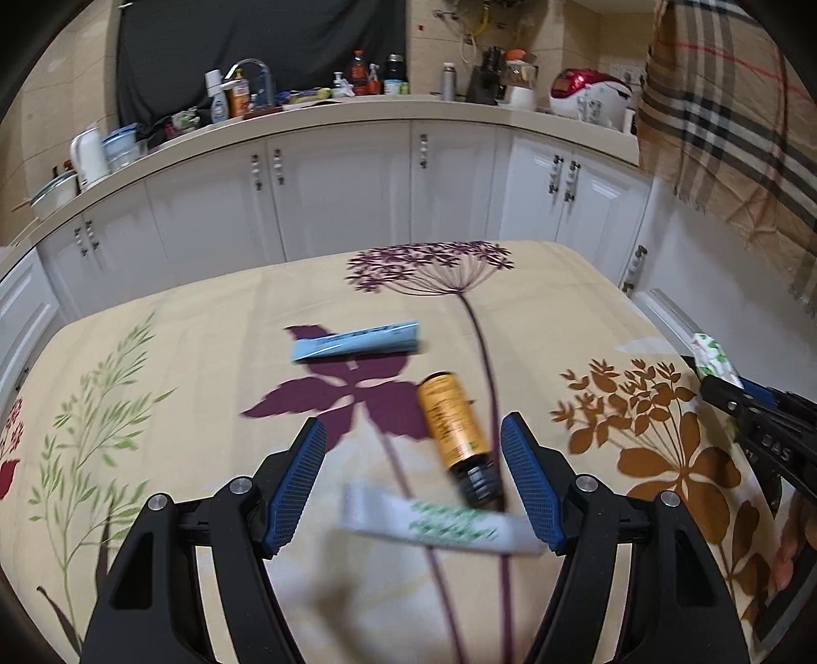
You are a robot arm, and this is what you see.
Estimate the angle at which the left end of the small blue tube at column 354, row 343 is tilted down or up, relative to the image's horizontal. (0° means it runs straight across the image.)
6 degrees down
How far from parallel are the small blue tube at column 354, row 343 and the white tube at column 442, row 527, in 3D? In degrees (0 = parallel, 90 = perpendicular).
16 degrees
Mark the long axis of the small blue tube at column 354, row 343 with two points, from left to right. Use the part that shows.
column 289, row 350 and column 420, row 336
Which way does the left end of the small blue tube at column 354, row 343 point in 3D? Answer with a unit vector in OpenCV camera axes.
(-0.99, 0.11, 0.06)
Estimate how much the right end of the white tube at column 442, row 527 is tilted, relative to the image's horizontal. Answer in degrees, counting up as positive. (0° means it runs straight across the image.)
-9
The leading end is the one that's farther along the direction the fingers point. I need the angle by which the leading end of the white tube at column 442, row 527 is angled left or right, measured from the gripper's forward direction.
74 degrees left
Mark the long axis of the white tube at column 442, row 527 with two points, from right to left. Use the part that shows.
column 546, row 537 and column 341, row 503
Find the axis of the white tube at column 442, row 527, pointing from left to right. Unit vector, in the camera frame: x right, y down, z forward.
(0.96, 0.09, -0.26)
